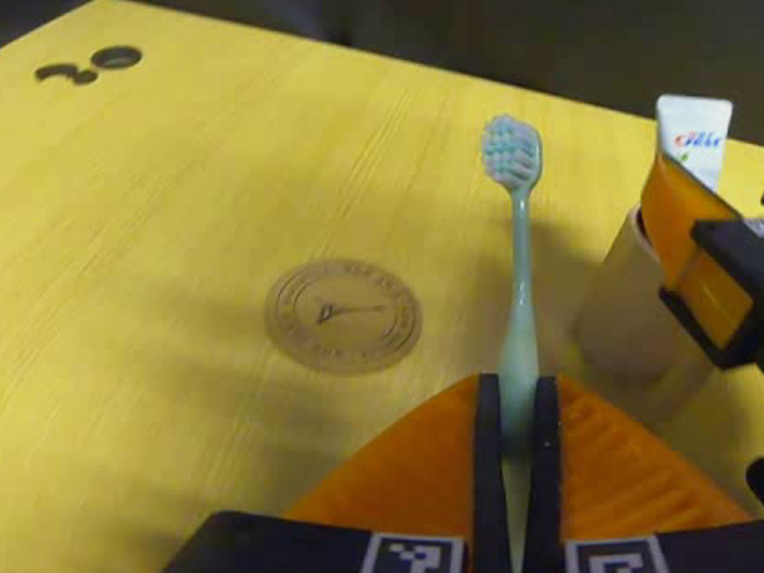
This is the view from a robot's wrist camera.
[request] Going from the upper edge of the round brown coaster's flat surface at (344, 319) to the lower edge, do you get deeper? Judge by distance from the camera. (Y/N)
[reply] N
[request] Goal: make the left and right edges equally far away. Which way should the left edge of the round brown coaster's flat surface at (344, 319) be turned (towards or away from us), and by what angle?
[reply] Turn it 4 degrees away from us.
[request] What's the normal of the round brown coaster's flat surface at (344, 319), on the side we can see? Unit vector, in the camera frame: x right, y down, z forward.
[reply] x=0.10, y=-0.66, z=-0.75
